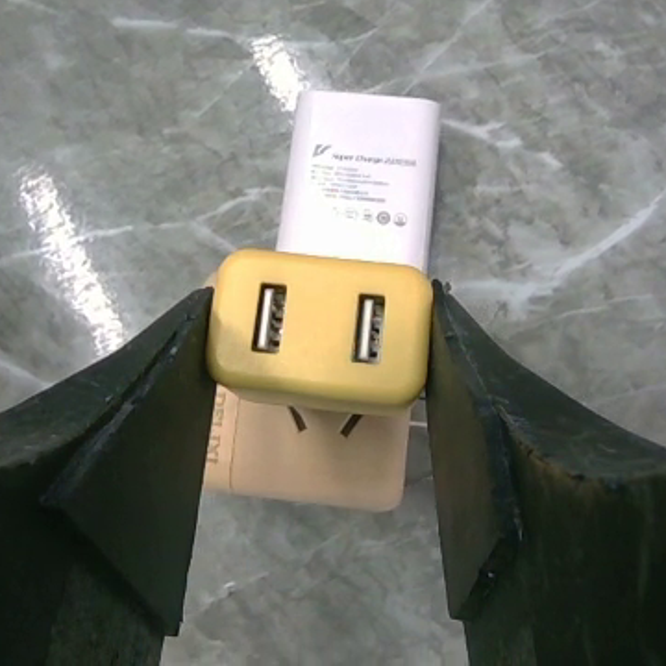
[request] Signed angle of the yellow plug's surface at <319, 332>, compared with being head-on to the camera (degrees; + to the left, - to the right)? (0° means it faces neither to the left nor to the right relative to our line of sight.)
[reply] 4
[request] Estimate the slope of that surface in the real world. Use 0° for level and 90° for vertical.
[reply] 8°
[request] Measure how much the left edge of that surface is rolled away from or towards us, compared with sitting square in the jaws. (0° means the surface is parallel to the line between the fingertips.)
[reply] 1° away
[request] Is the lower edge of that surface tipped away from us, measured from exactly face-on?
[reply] no
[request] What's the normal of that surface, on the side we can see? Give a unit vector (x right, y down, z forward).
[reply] (-0.04, -0.15, -0.99)
